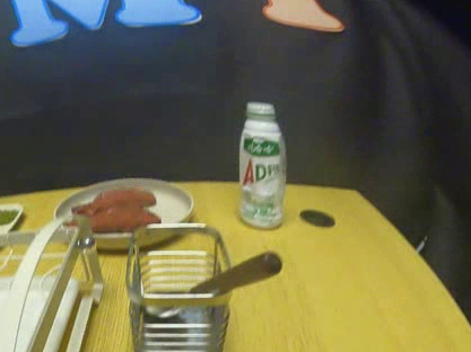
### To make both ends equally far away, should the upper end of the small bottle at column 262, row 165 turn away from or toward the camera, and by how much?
Turn it away from the camera by 14°

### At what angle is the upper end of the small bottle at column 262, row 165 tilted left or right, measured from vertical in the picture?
0°

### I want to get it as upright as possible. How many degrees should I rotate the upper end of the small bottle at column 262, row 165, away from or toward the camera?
Turn it toward the camera by 3°

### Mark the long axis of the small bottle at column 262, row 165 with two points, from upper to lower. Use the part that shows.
column 259, row 102 and column 260, row 228

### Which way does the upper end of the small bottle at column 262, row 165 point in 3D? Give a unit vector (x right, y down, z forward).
x=0.03, y=-0.96, z=-0.27

